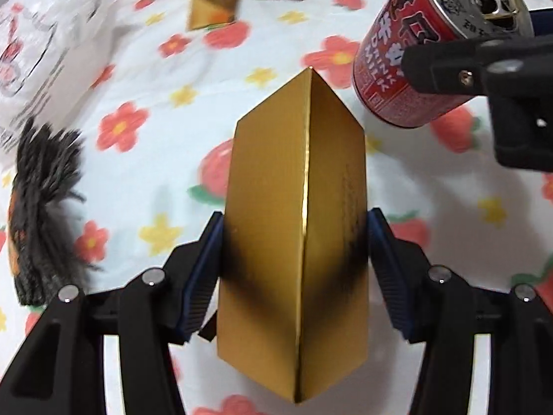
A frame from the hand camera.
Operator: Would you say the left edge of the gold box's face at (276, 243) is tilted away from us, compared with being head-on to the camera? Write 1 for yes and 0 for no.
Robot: 1
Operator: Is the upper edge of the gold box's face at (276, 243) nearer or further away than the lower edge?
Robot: Further away
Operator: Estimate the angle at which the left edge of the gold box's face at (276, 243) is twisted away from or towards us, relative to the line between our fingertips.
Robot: Away from us by 50 deg
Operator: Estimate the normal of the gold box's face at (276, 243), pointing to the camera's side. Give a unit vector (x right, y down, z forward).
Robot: [-0.79, -0.17, -0.58]
